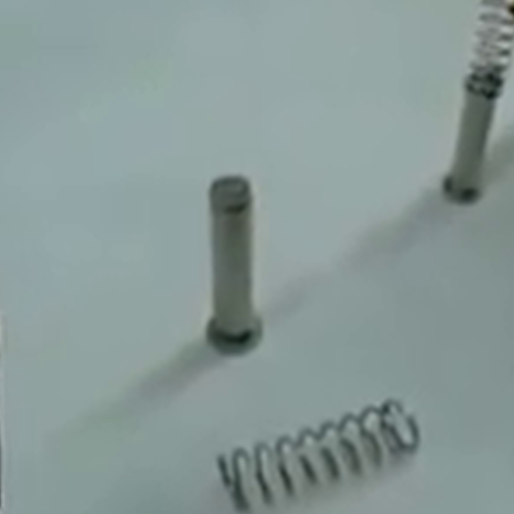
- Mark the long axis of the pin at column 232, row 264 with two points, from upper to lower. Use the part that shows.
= column 232, row 176 and column 235, row 351
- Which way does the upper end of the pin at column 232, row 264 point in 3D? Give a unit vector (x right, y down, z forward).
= x=0.02, y=-0.76, z=-0.66
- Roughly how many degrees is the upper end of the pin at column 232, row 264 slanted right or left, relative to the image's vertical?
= 1° left
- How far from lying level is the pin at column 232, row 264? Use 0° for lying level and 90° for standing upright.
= 88°
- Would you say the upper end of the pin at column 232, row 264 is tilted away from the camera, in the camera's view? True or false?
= false
